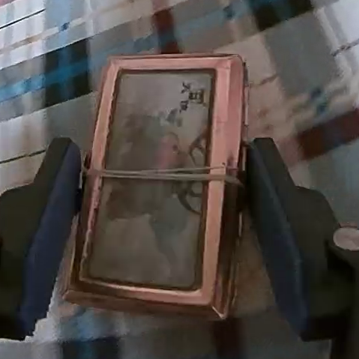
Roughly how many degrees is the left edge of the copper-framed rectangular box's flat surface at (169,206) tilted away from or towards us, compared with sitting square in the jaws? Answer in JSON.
{"direction": "away", "degrees": 7}
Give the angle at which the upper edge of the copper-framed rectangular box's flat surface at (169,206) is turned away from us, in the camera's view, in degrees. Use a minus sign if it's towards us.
16
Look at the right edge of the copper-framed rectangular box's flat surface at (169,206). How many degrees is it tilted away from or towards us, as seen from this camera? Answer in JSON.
{"direction": "towards", "degrees": 6}
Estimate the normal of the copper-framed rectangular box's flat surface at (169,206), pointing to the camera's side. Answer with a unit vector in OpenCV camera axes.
[-0.08, -0.32, -0.94]
